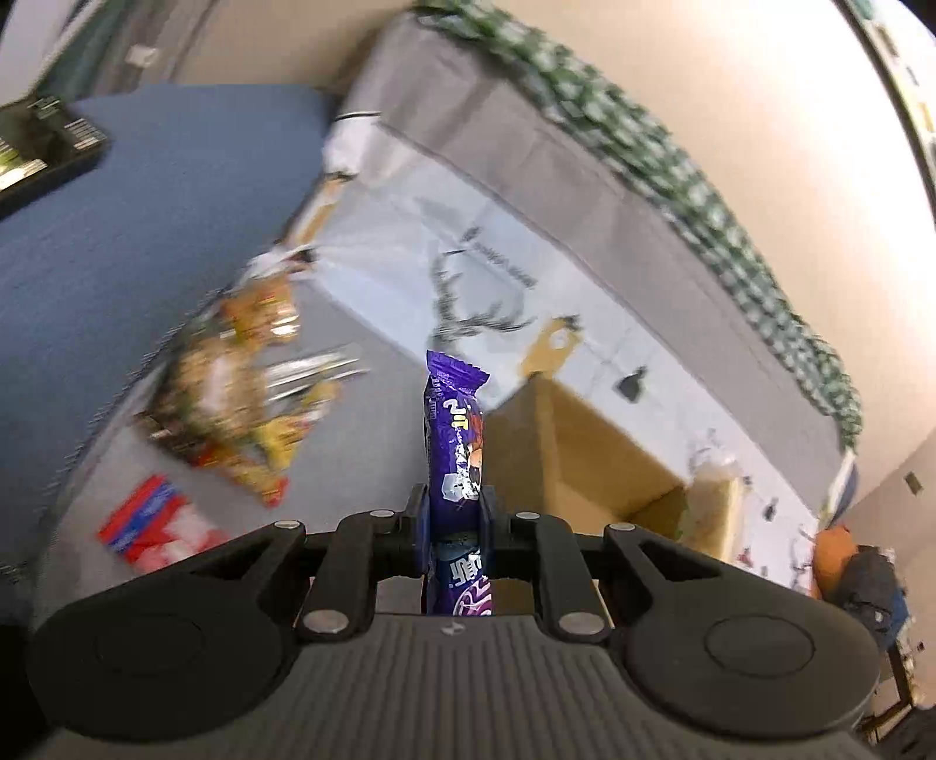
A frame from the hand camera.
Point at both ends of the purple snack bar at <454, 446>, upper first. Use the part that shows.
<453, 351> and <455, 541>

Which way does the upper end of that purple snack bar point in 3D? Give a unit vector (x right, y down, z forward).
(-0.03, -0.84, 0.54)

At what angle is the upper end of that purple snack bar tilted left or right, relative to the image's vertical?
1° left

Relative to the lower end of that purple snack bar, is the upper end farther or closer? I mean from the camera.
Farther

